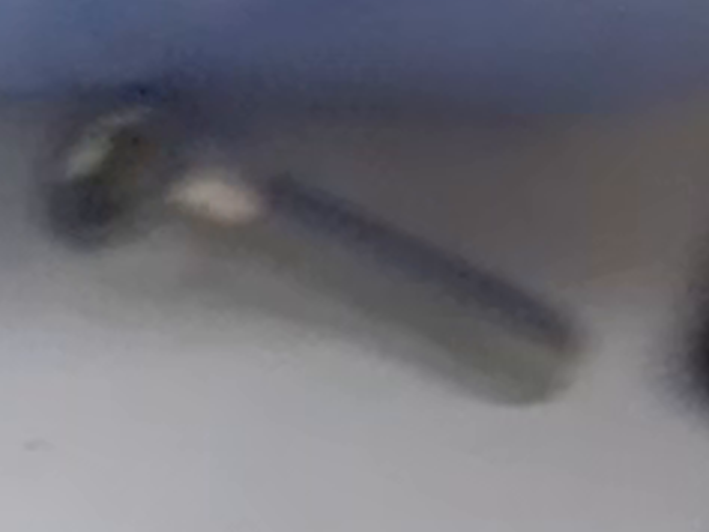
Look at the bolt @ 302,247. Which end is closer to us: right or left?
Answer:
left
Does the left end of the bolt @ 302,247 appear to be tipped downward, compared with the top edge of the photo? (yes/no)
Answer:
no
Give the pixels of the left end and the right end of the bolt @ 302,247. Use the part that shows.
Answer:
58,136 and 571,369
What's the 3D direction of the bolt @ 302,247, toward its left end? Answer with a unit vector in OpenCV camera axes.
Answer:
(-0.61, -0.35, -0.71)
